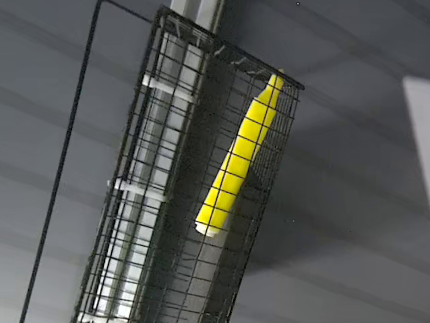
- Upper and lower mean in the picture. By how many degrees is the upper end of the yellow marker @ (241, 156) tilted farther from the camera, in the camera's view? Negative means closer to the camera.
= -2
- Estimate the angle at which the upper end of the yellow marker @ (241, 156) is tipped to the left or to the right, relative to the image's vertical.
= to the right by 26°
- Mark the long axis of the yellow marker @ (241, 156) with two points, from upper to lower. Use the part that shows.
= (279, 76) and (203, 234)
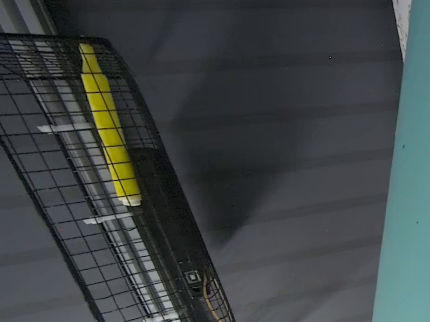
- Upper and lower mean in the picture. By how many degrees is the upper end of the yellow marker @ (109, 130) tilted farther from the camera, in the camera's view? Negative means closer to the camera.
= 5
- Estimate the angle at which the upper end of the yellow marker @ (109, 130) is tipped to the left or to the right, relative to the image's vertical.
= to the left by 17°
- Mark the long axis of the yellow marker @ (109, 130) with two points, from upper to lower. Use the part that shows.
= (83, 43) and (132, 205)
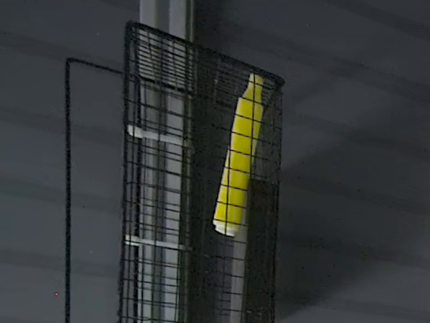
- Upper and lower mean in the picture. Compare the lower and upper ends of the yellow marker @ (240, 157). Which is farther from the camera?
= the upper end
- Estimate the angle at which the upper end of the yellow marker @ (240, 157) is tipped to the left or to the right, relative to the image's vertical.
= to the right by 12°
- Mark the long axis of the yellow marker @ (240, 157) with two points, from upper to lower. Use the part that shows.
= (257, 76) and (224, 235)
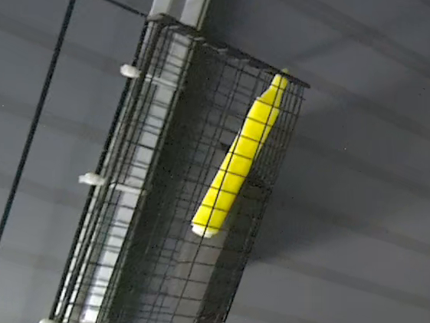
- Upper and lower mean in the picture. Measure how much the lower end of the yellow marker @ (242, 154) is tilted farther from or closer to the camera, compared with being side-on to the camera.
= farther from the camera by 4°
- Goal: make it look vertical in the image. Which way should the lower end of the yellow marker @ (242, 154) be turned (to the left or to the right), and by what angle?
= turn it to the right by 27°
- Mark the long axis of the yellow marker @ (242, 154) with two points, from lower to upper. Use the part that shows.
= (201, 235) and (282, 74)
